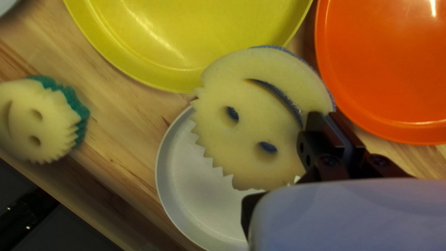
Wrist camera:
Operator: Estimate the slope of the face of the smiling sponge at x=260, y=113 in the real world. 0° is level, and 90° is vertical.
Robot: 10 deg
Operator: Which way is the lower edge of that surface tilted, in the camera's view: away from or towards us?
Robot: away
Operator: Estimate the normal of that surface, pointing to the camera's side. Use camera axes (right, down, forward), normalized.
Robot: x=-0.25, y=0.44, z=-0.86
